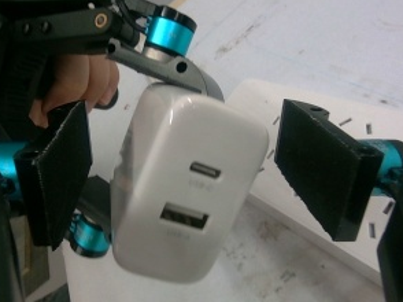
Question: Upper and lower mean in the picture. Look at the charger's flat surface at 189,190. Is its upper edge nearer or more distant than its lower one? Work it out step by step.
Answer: Normal (right, down, forward): [0.22, 0.26, -0.94]
Result: nearer

